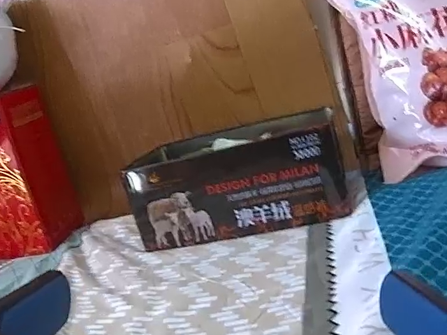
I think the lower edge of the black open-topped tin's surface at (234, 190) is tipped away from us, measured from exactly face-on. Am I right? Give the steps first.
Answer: Normal (right, down, forward): (-0.22, 0.25, -0.94)
Result: yep
